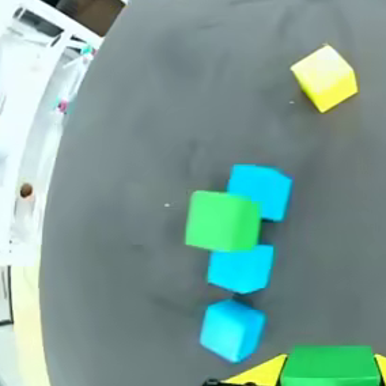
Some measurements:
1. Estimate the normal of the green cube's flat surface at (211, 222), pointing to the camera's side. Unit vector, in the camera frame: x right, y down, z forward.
(-0.59, -0.17, -0.79)
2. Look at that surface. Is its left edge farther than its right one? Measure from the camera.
yes
